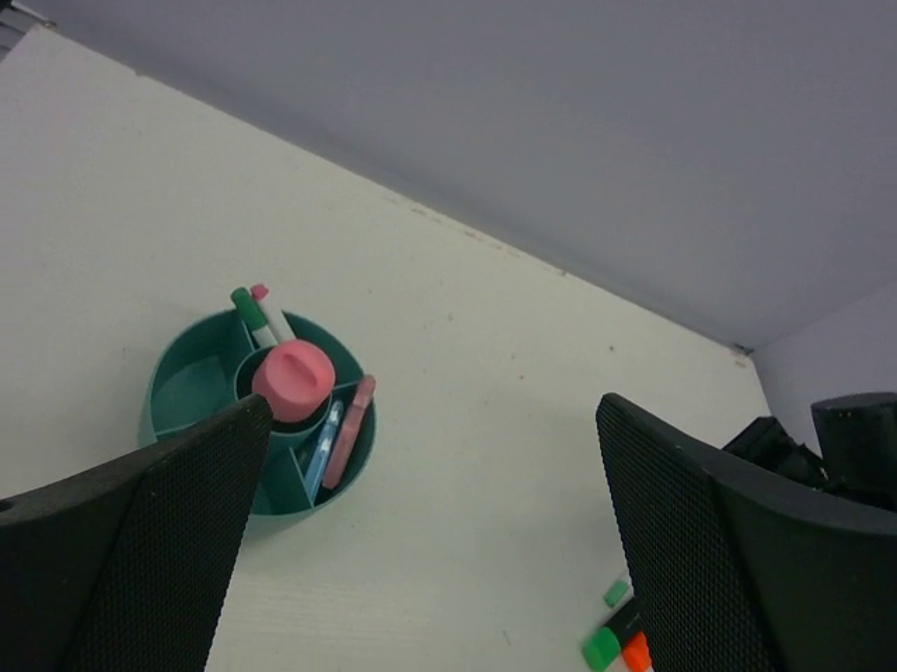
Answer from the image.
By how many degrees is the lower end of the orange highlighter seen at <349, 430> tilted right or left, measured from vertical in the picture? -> Left by 20 degrees.
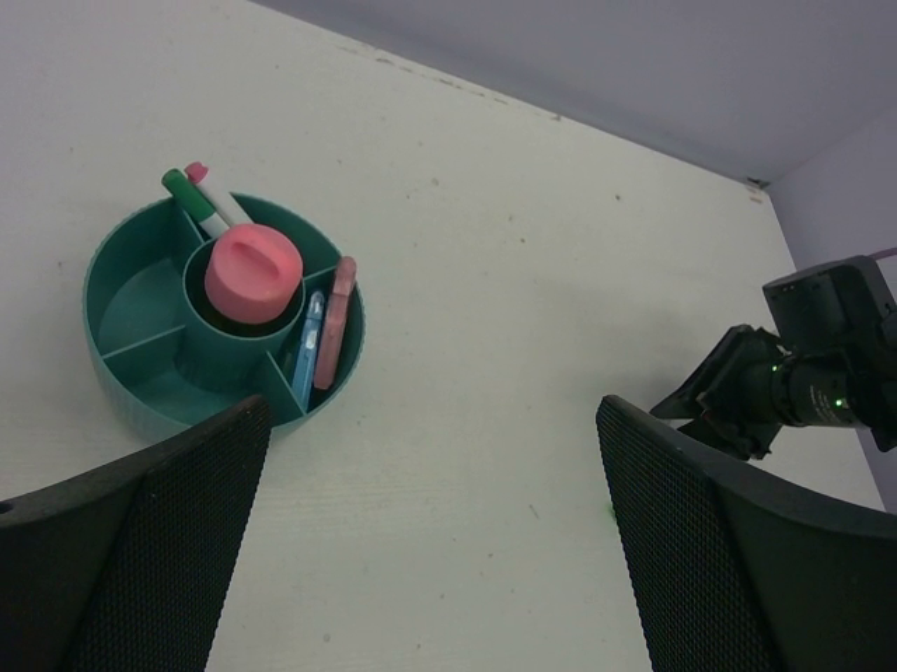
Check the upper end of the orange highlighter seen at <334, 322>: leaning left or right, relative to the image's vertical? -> Right.
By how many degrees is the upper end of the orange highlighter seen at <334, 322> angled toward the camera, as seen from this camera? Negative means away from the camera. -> 4
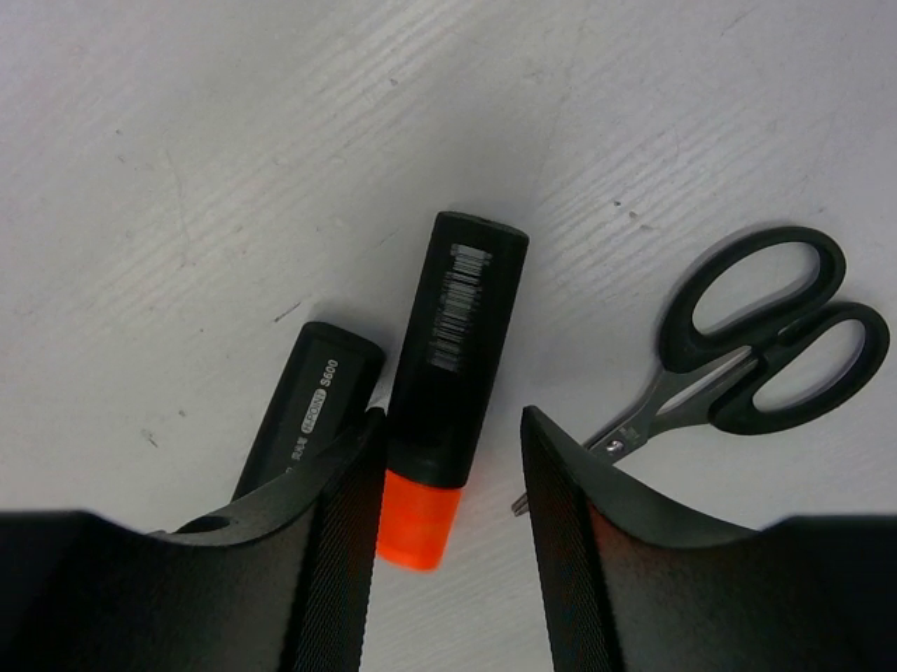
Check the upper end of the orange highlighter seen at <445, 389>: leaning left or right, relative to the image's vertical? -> Right.
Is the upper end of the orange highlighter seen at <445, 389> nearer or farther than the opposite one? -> Nearer.
